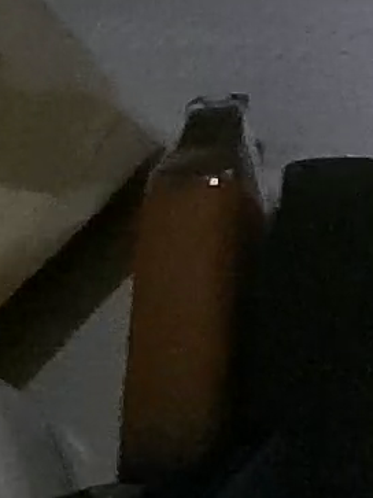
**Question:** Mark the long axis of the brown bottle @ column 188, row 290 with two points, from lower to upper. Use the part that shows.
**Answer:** column 163, row 487 and column 221, row 94

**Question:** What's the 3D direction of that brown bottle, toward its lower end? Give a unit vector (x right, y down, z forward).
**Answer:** (-0.15, 0.91, -0.39)

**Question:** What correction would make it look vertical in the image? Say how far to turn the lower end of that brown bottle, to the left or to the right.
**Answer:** Turn it to the right by 8°.

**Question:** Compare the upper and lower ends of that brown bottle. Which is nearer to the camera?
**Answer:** The lower end.

